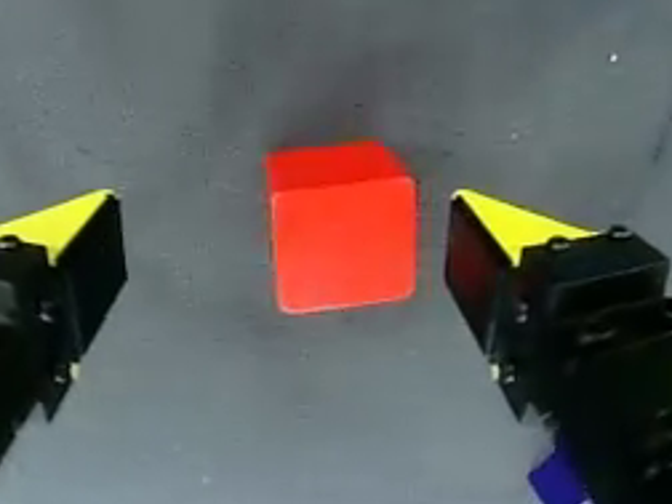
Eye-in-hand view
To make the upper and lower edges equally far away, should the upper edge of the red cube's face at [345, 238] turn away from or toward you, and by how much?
Turn it away from me by 26 deg.
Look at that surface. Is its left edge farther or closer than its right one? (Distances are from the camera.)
Closer.
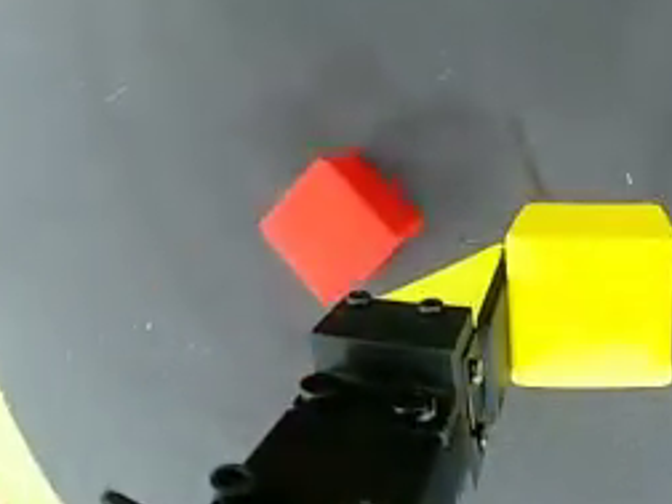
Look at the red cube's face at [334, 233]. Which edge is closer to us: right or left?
The right edge.
